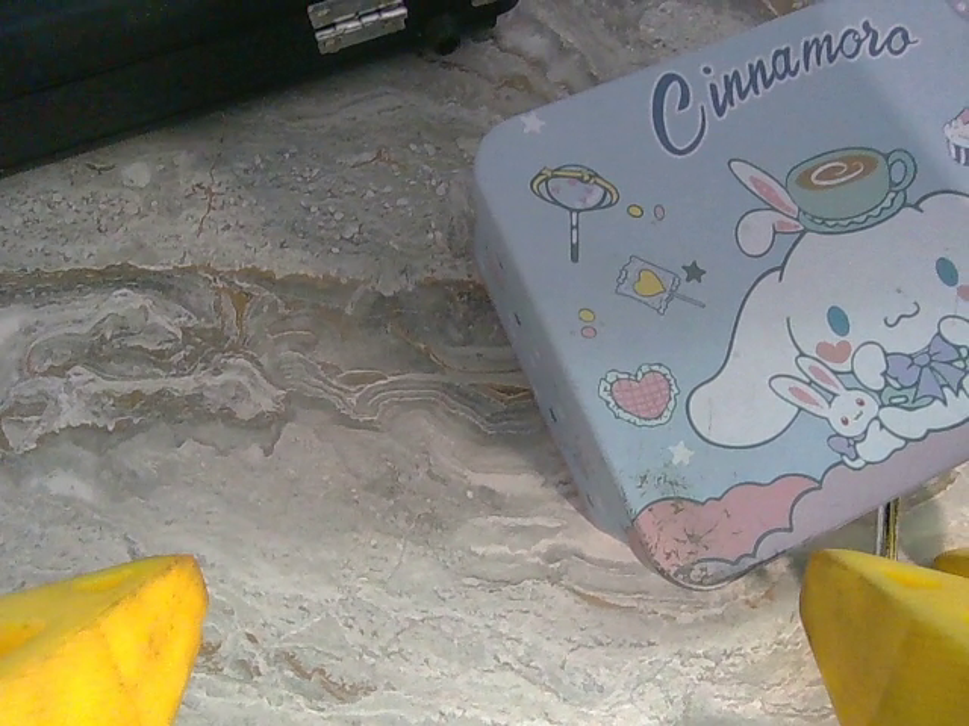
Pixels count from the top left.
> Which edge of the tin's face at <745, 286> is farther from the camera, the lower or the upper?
The upper edge.
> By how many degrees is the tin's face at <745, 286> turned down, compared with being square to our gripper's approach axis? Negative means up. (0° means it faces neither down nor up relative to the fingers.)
-34
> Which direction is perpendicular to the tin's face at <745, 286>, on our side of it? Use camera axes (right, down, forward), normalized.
(0.05, -0.13, -0.99)
